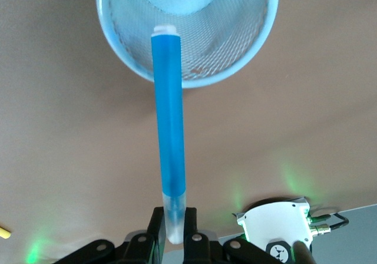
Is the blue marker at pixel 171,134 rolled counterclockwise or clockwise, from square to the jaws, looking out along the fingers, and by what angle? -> Counterclockwise by 1°.
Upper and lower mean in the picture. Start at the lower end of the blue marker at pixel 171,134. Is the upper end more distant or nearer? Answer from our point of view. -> Nearer.
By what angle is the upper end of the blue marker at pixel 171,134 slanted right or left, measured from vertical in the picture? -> Left by 3°.
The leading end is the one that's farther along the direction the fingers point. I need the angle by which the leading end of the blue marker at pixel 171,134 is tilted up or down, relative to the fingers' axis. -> Down by 74°.
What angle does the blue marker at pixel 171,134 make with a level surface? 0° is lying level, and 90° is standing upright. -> 29°.
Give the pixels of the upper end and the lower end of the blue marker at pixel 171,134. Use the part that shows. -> 165,25 and 177,243
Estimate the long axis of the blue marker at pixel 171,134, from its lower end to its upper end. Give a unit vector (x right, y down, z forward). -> [-0.02, -0.93, -0.36]
